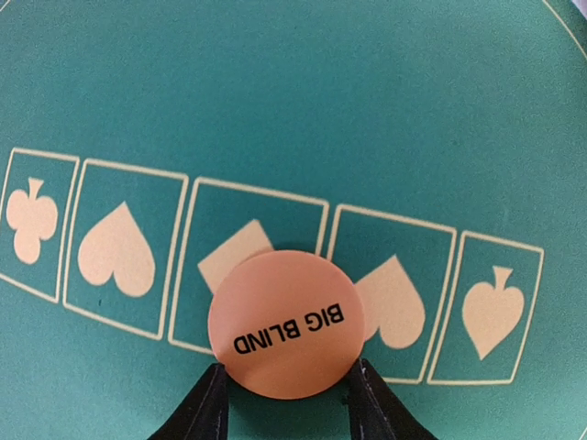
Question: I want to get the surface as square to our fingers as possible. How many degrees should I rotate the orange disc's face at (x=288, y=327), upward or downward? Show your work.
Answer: Normal (right, down, forward): (-0.03, -0.04, -1.00)
Fingers: (-0.03, -0.44, 0.90)
Result: turn it downward by 29°

